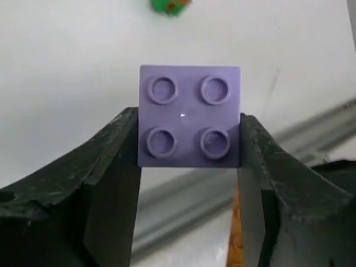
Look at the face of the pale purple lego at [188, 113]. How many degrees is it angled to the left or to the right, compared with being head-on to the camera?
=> 1 degree right
